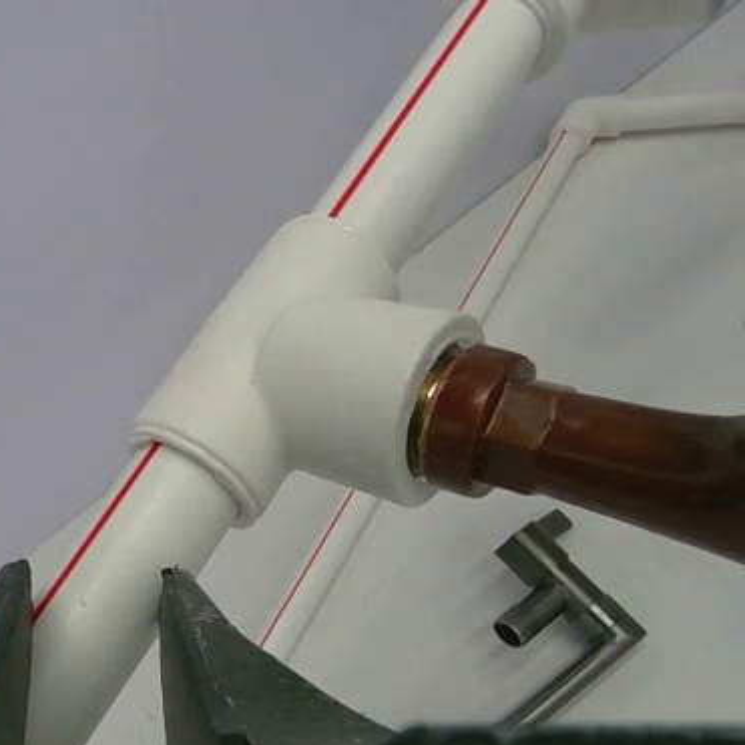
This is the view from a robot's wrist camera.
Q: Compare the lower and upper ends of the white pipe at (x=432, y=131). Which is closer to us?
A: Lower
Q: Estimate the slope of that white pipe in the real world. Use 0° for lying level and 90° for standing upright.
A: 3°
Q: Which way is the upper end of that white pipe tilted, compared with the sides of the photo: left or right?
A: Right
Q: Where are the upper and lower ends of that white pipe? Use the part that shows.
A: (x=525, y=6) and (x=354, y=238)
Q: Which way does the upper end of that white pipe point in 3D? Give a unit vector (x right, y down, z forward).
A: (0.45, -0.70, 0.56)
